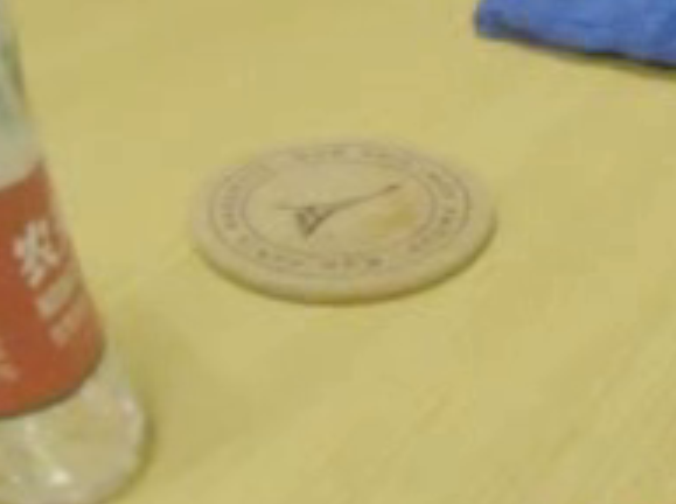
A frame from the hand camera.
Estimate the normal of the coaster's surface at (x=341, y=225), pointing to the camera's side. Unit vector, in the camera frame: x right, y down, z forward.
x=-0.12, y=-0.81, z=-0.57

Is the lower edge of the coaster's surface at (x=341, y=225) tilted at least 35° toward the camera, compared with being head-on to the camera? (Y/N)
Y

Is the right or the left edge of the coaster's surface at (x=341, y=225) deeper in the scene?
the left edge

